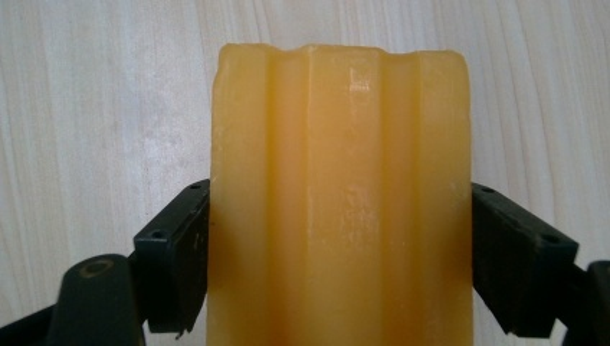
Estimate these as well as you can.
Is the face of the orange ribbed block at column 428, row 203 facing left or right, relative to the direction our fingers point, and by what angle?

0 degrees

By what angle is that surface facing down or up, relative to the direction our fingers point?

19 degrees up

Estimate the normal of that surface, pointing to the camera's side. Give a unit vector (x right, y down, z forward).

[0.00, -0.04, -1.00]

